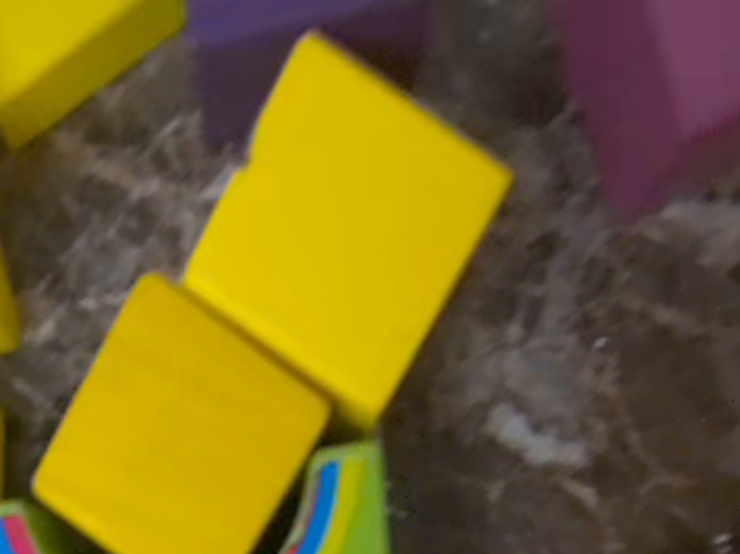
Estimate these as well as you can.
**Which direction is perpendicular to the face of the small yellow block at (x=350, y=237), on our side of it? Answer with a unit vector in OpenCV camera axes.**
x=0.06, y=-0.26, z=-0.96

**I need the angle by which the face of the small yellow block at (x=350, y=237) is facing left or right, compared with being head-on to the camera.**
Right by 2°.

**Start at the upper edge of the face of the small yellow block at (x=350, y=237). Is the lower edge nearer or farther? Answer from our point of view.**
Nearer.

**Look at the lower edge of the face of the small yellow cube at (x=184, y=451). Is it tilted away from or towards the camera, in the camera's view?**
Towards.

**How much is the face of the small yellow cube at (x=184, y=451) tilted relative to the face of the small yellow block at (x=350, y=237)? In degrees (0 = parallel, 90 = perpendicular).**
0°.

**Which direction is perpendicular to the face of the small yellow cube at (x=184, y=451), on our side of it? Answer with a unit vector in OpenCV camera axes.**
x=0.06, y=-0.27, z=-0.96

